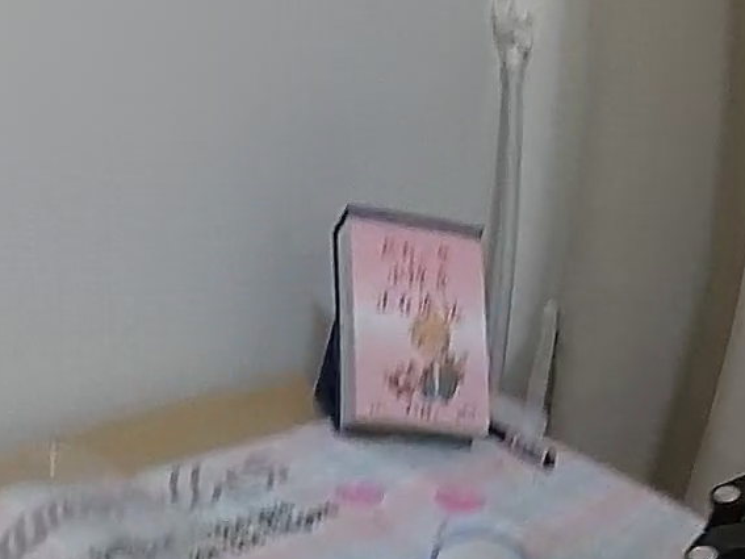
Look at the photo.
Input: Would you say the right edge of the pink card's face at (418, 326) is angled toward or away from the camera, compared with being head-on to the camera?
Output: Away from the camera.
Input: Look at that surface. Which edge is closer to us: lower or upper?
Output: The lower edge.
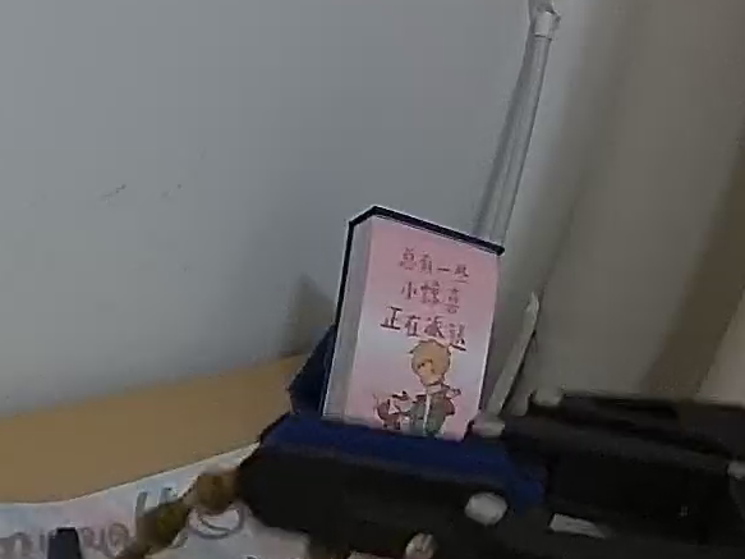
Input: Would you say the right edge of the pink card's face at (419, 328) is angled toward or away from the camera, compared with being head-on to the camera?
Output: Away from the camera.
